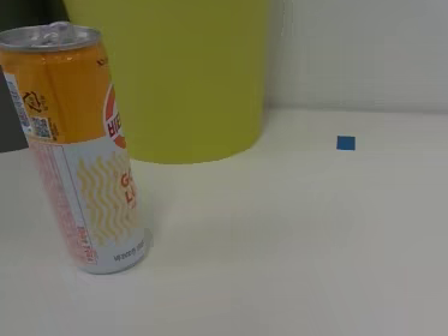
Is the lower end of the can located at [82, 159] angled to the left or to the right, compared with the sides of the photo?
to the right
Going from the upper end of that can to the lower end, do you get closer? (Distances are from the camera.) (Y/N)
N
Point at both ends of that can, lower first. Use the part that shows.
[113, 272] and [44, 22]
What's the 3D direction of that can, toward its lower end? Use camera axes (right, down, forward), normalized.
x=0.05, y=0.92, z=0.39
